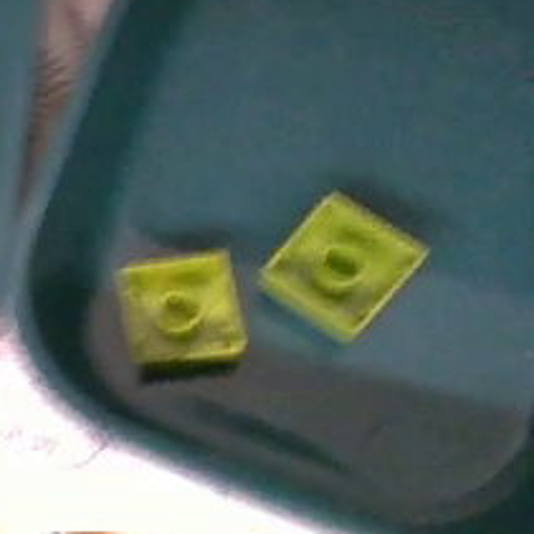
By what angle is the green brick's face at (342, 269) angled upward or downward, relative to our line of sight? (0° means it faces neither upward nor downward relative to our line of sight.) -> upward by 10°
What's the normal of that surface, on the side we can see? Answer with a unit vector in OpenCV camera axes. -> (0.01, -0.18, -0.98)
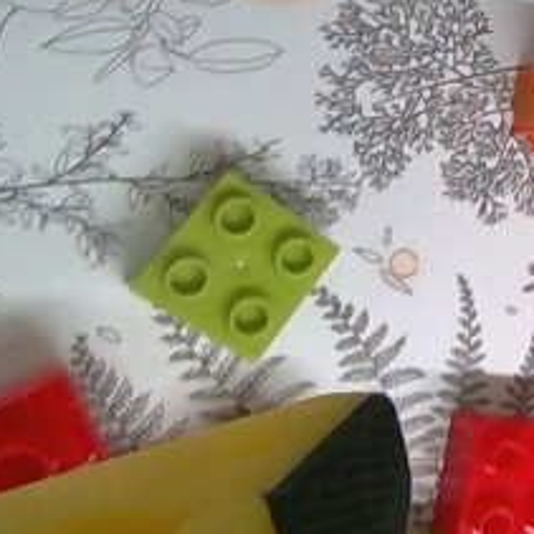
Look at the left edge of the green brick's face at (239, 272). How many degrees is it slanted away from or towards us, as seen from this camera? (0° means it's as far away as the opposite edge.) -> towards us by 6°
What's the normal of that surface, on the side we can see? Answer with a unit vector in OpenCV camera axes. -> (0.13, 0.04, -0.99)
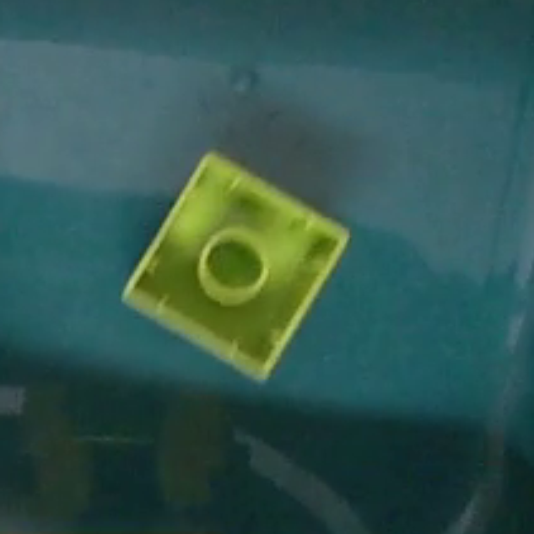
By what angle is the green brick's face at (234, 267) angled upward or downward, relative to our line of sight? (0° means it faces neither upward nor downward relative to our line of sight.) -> 0°
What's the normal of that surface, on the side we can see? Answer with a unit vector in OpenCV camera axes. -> (0.08, -0.01, -1.00)
